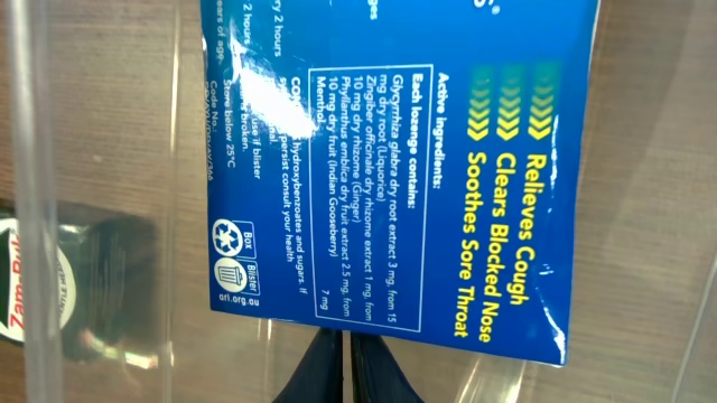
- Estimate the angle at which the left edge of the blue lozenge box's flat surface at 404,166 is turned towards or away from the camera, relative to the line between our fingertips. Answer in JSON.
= {"direction": "away", "degrees": 11}
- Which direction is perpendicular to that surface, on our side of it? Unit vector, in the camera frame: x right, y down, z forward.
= [-0.18, 0.16, -0.97]
